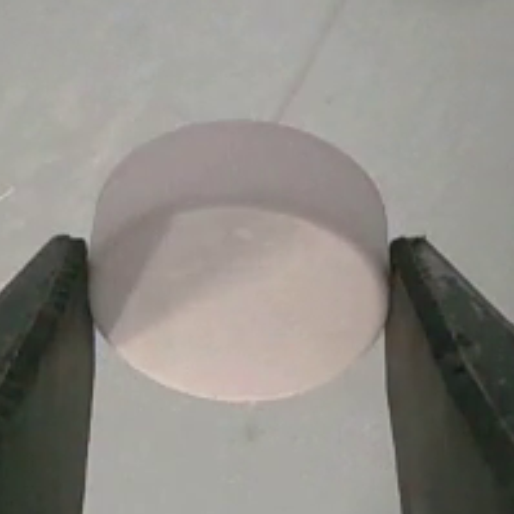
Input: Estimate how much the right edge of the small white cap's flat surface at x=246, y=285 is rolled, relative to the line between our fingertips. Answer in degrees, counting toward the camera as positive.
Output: 1
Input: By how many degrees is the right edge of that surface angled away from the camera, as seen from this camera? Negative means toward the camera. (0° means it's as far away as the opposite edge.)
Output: -2
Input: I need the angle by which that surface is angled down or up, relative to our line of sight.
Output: down by 39 degrees
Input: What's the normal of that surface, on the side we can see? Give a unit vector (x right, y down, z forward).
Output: [-0.01, 0.62, -0.79]
